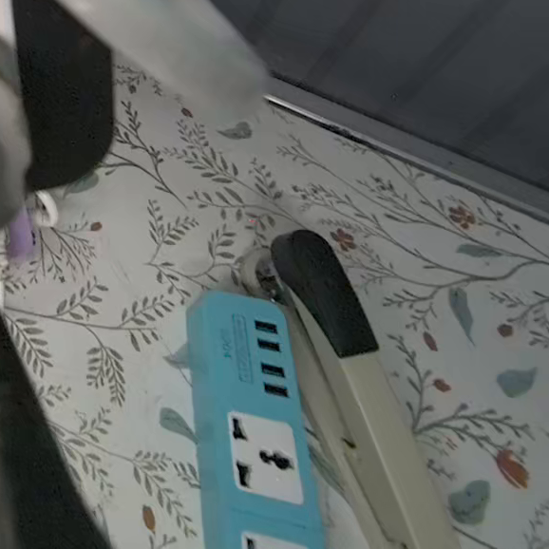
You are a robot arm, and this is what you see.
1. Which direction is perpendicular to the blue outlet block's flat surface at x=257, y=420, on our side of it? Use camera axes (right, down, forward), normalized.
(0.39, -0.36, -0.85)
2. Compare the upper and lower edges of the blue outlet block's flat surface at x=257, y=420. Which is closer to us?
The lower edge.
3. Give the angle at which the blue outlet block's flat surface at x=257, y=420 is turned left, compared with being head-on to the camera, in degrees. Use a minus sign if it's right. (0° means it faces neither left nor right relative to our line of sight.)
-22
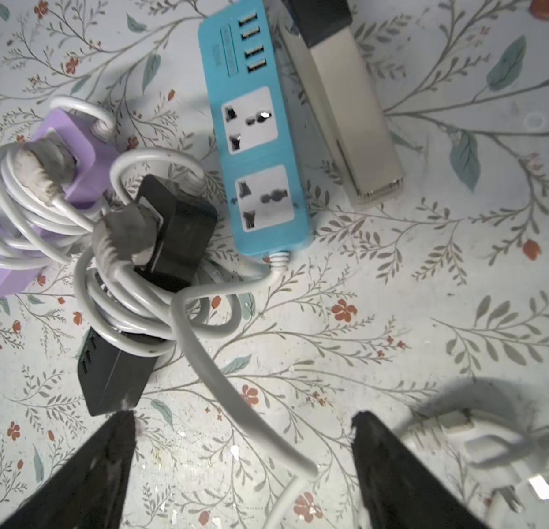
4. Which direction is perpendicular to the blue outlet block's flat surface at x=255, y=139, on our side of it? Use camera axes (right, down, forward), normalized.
(-0.24, -0.03, -0.97)
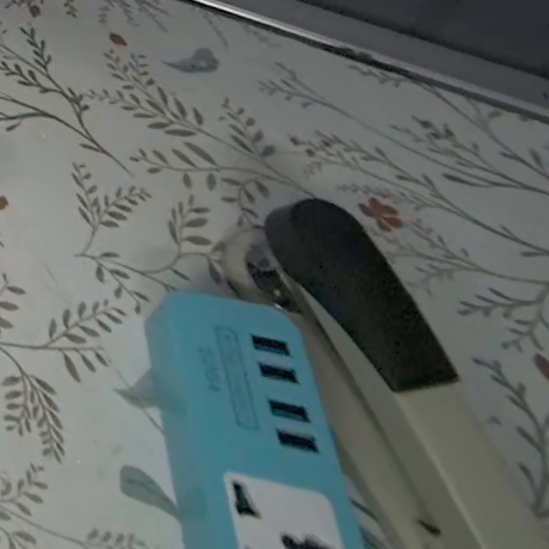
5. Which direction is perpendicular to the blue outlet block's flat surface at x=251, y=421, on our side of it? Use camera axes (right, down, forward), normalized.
(0.37, -0.38, -0.85)
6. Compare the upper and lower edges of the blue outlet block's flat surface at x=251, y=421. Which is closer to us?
The lower edge.
